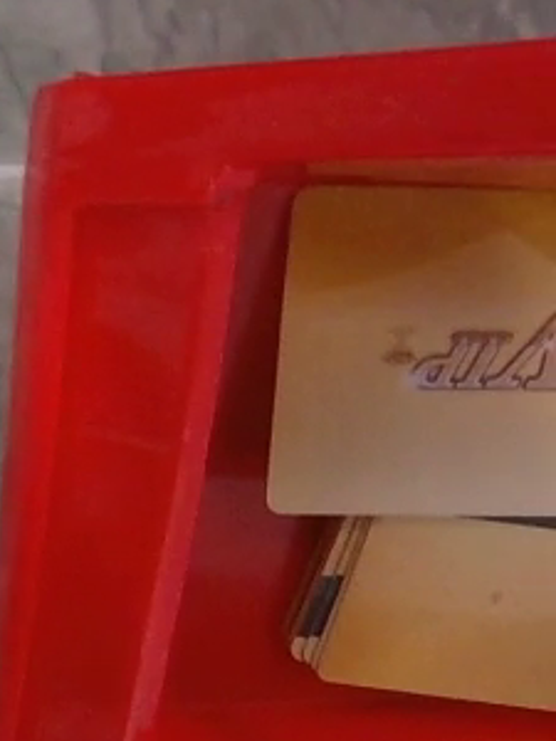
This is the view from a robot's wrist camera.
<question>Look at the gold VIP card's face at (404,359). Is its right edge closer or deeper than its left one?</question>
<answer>deeper</answer>
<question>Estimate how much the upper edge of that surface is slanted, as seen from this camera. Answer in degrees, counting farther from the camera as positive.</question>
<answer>-2</answer>
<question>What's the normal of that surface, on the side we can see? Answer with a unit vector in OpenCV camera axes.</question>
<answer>(0.46, 0.03, -0.89)</answer>
